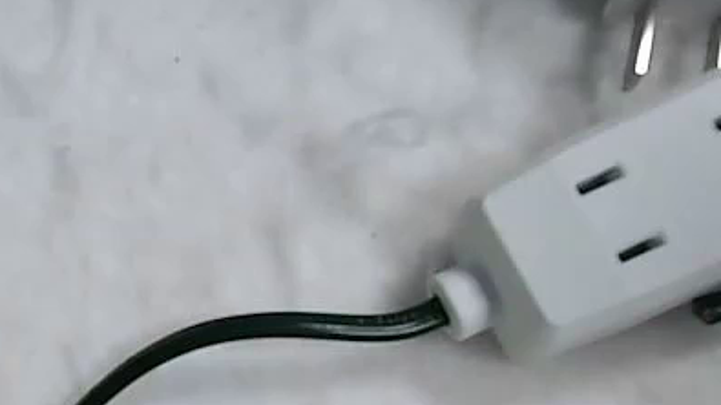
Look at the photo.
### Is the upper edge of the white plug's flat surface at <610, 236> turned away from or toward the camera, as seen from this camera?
Away

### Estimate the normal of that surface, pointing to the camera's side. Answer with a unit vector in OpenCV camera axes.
(0.01, -0.42, -0.91)

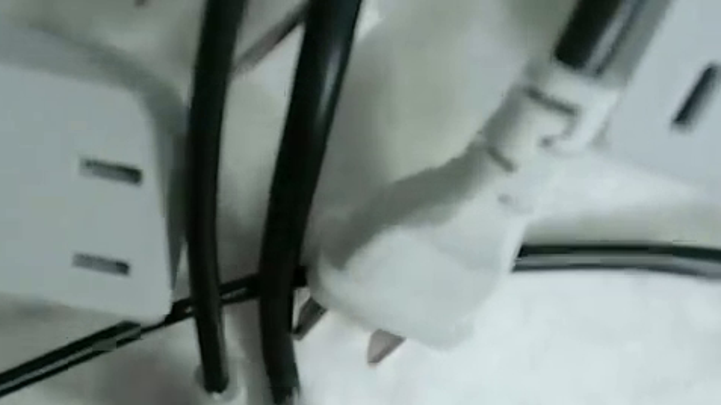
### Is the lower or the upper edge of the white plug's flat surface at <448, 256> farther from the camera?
Lower

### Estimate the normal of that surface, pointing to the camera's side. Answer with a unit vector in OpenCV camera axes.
(-0.05, 0.59, -0.81)

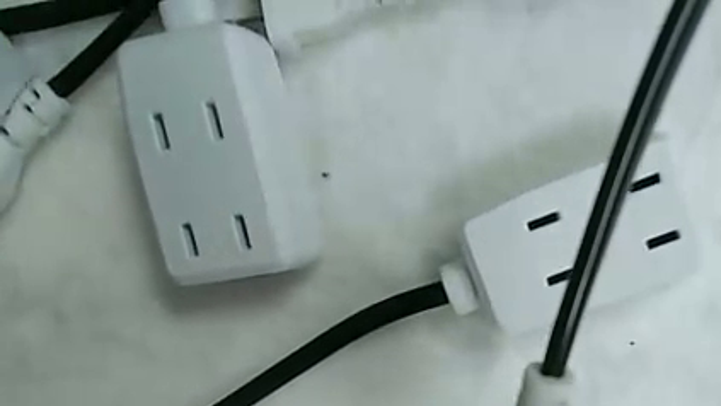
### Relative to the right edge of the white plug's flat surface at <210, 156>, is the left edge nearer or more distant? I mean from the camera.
More distant

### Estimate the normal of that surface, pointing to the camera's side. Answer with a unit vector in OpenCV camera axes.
(-0.35, 0.00, -0.94)

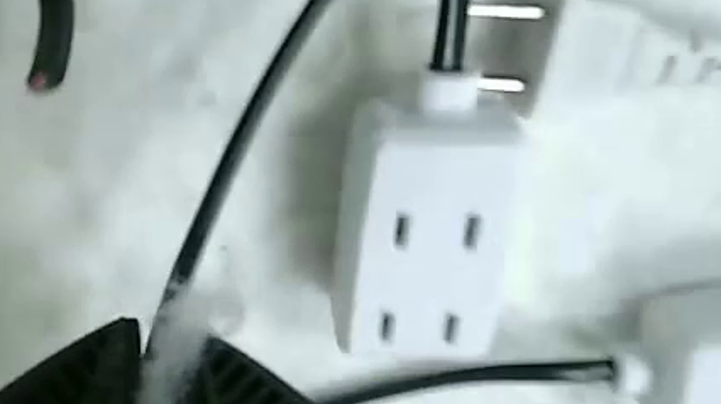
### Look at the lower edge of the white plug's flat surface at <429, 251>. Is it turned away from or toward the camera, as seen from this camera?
Away

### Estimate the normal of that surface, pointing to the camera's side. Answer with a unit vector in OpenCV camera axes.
(0.06, 0.48, -0.88)

